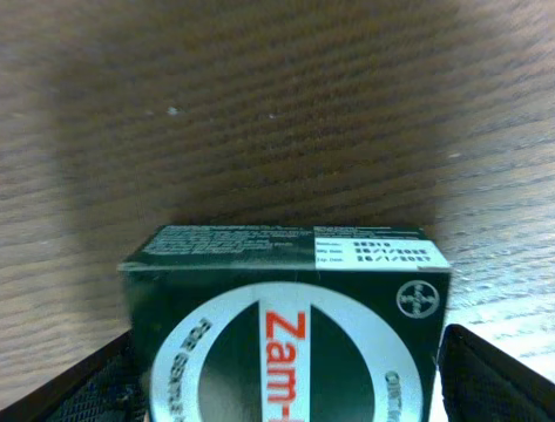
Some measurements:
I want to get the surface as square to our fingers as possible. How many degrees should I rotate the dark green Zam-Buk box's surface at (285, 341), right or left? turn it right by 1°
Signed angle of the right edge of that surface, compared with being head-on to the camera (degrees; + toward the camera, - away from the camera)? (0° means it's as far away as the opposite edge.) 1
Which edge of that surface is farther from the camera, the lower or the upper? the lower edge
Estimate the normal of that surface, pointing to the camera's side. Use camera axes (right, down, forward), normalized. x=-0.04, y=0.23, z=-0.97
